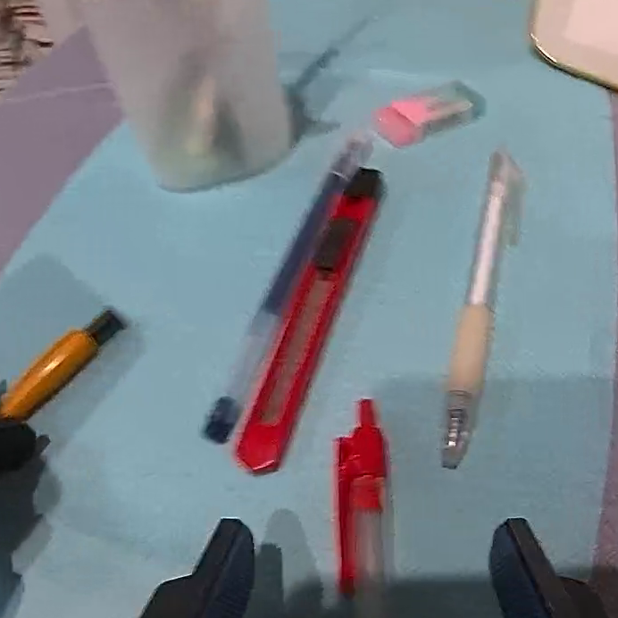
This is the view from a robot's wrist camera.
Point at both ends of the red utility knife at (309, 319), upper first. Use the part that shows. (371, 168) and (252, 472)
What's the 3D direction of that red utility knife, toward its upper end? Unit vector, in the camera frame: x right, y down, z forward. [0.32, -0.80, 0.51]
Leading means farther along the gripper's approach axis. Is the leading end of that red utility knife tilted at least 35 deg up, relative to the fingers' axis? Yes
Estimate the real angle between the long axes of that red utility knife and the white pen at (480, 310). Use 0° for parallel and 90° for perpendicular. 1 deg
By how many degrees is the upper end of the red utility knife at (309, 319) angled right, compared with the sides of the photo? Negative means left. 21
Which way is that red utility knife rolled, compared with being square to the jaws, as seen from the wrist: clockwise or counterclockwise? Clockwise
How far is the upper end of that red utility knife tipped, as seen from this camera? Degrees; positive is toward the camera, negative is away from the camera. -33
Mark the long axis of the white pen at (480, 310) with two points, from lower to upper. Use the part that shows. (444, 467) and (510, 152)
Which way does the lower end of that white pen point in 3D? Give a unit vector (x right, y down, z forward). [-0.33, 0.79, -0.53]
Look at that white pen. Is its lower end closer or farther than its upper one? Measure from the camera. Closer
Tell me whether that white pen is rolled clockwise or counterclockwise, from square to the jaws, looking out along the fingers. Clockwise
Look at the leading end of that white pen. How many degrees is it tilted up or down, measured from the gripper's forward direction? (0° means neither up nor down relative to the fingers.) 48 deg up
